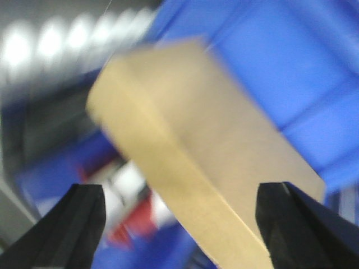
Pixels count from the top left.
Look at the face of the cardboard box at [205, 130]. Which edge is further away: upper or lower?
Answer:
The upper edge
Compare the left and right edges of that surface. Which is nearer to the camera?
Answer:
The left edge
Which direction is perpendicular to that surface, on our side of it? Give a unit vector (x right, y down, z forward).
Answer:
x=0.51, y=-0.52, z=-0.68
